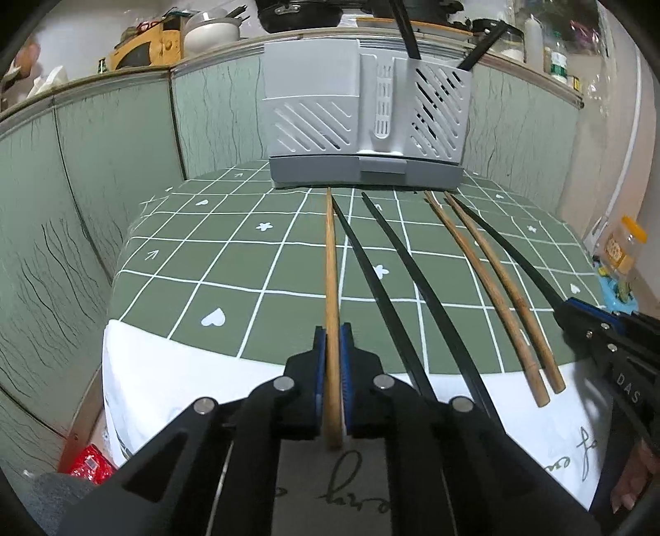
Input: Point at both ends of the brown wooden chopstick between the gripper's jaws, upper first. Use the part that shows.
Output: column 329, row 187 and column 334, row 448
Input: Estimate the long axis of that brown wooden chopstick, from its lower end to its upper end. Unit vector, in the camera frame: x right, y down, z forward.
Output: x=-0.01, y=-0.62, z=0.78
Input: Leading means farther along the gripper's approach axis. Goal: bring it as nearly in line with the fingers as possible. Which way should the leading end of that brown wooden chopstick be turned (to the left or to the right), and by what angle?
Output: 0 degrees
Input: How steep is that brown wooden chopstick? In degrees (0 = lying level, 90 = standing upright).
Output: 1 degree
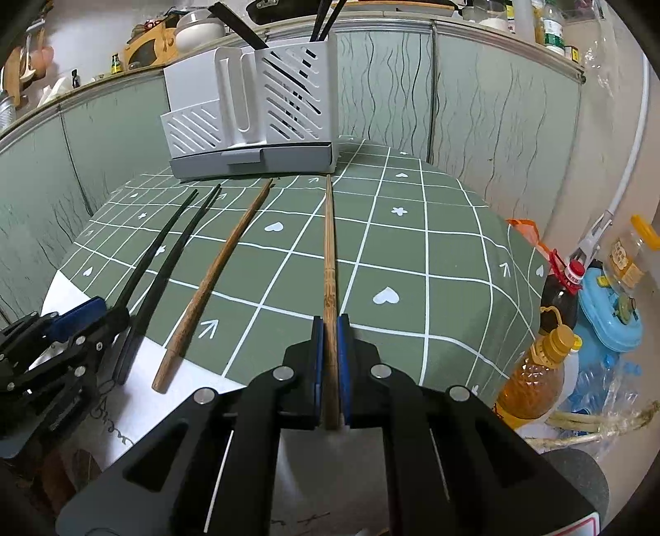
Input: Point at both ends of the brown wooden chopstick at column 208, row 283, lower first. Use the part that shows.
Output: column 158, row 392 and column 272, row 179
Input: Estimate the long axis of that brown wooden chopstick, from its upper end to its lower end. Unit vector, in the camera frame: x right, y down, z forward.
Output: x=-0.11, y=0.69, z=-0.71
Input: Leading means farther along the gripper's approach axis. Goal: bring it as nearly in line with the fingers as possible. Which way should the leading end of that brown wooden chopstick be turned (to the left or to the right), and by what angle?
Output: turn it to the left by 7 degrees
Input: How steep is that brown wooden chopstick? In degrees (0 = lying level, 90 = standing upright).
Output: 1 degree
